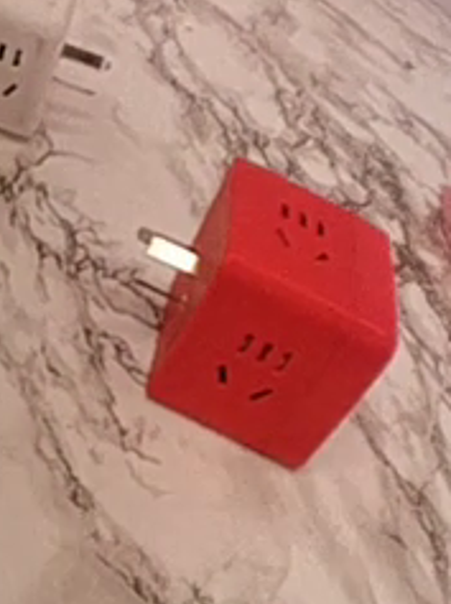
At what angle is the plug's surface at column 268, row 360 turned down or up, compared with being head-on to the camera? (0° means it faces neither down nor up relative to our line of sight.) 39° down.
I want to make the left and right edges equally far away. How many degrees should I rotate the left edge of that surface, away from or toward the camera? Turn it 5° toward the camera.
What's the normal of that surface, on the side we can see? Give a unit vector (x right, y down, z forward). (-0.09, 0.59, -0.80)
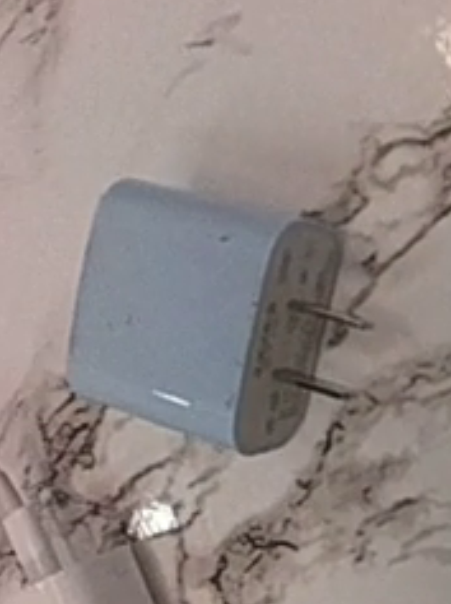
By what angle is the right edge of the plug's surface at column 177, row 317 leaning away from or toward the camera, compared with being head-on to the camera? 37° toward the camera.
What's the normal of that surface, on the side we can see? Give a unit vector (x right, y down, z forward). (-0.56, -0.04, -0.83)
